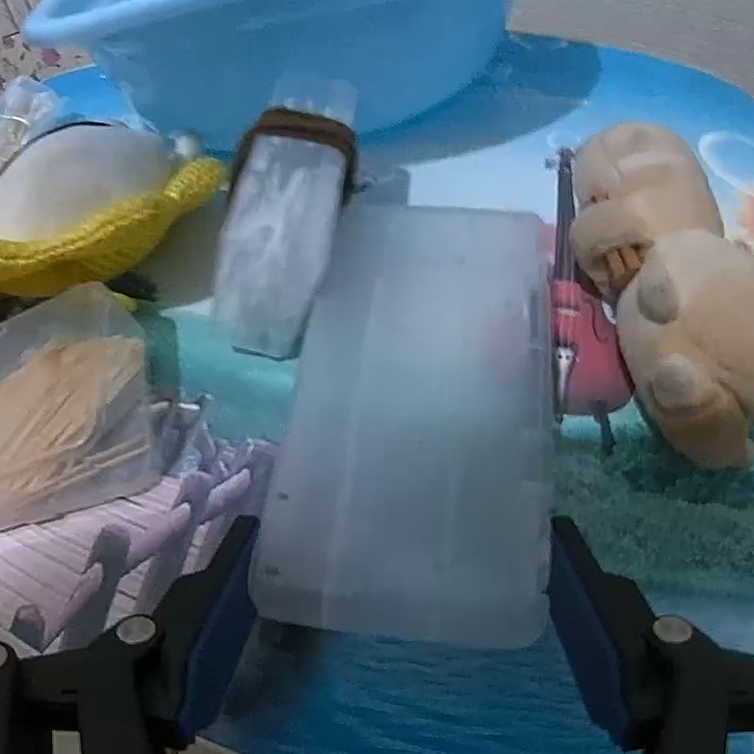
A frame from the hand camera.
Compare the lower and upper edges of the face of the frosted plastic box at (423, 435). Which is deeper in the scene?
upper
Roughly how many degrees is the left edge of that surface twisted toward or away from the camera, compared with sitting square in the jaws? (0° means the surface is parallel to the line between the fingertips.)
away by 3 degrees
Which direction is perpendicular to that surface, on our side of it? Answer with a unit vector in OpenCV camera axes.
[-0.09, -0.51, -0.86]
